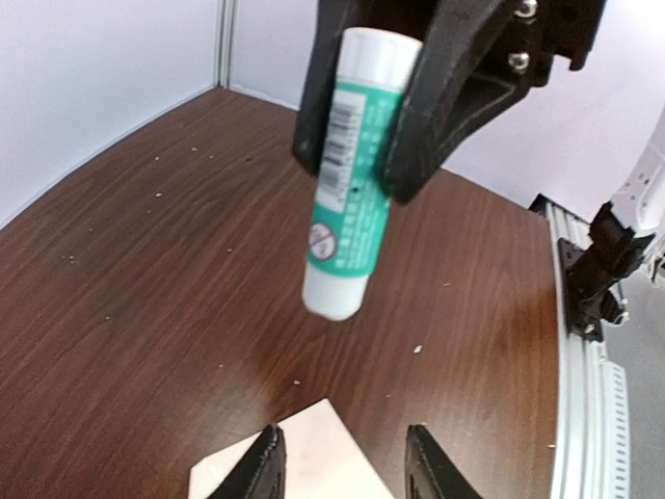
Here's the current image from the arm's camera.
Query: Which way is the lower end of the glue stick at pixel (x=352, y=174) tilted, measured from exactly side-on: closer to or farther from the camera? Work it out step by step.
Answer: Ends: lower (x=329, y=319); upper (x=376, y=29)
Axis, upper to lower (right, down, forward): x=-0.13, y=0.88, z=0.46
Result: farther
